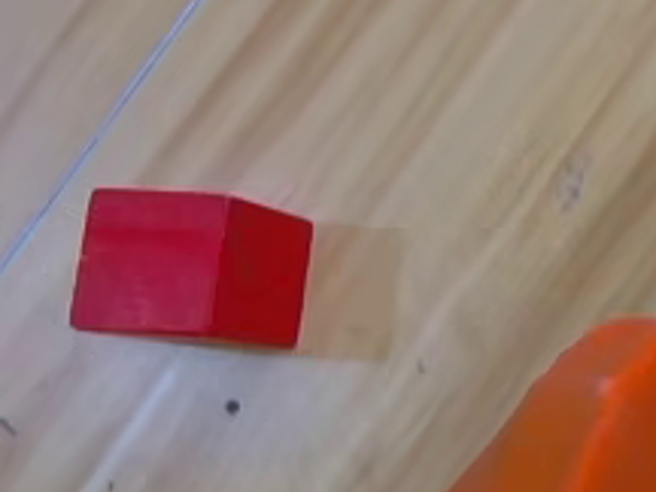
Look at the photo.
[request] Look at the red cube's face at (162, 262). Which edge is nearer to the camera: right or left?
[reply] Right.
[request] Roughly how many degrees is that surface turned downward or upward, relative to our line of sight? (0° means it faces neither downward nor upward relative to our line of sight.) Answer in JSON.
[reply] {"direction": "up", "degrees": 12}
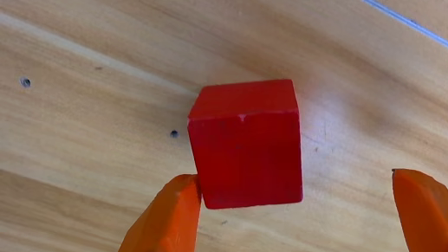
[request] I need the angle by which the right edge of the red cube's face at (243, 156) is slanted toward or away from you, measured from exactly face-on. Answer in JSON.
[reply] {"direction": "toward", "degrees": 3}
